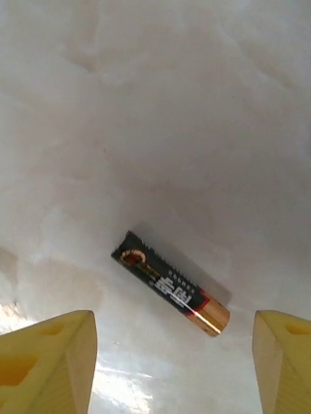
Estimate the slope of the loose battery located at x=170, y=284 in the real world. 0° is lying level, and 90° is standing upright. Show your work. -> Ends: right x=225, y=327; left x=117, y=244
Axis, left to right (right, down, forward): [0.78, 0.62, 0.10]
Up: [-0.01, 0.15, -0.99]
Result: 1 degree.
